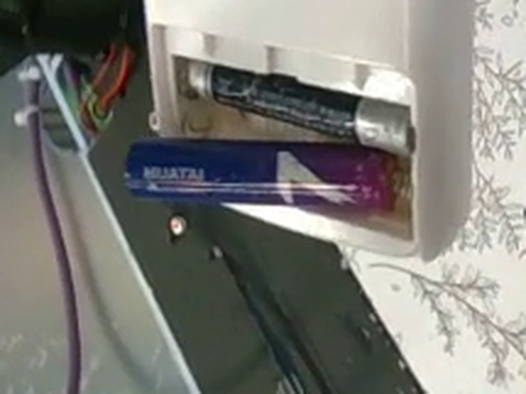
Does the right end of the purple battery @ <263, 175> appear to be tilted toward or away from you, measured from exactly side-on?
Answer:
Toward me
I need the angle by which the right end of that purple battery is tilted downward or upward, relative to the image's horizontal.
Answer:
Downward by 3°
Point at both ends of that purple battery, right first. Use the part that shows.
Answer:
<402, 182> and <125, 168>
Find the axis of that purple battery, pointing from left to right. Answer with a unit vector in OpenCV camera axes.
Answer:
[0.97, 0.05, -0.25]
